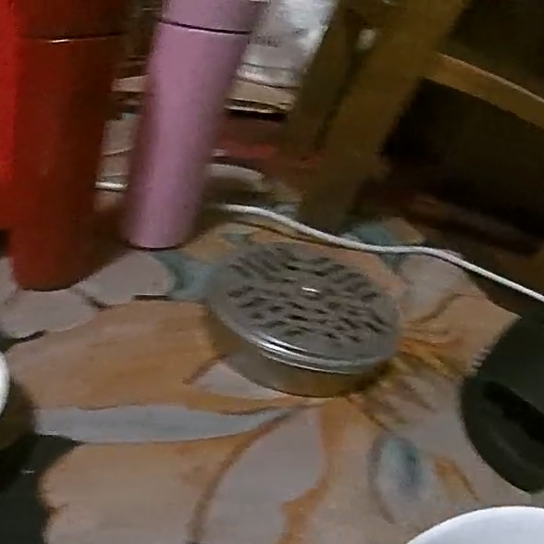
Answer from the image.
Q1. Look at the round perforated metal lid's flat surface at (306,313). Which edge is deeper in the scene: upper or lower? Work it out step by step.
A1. Normal (right, down, forward): (0.26, -0.80, -0.54)
Result: The upper edge

